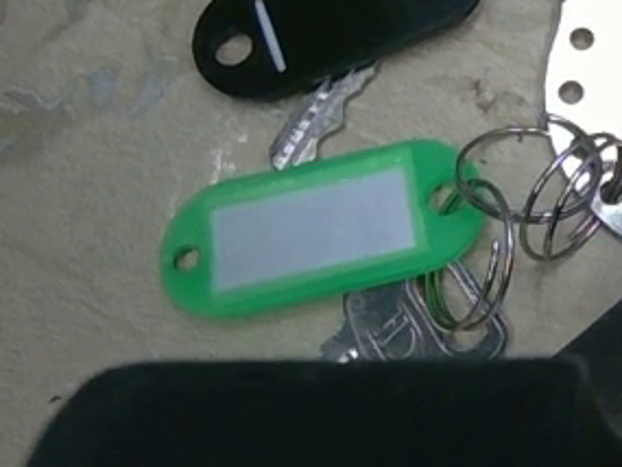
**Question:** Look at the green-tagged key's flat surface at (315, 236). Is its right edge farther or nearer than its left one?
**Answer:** nearer

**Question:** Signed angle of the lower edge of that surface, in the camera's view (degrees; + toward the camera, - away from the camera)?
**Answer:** 10

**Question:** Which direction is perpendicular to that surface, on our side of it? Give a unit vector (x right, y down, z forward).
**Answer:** (-0.24, -0.18, -0.95)

